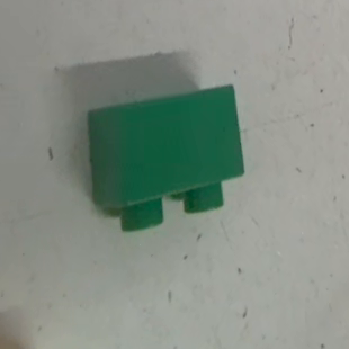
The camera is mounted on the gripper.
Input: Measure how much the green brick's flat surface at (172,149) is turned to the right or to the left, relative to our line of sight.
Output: right by 28 degrees
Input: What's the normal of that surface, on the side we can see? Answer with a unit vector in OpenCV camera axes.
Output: [0.47, -0.04, -0.88]
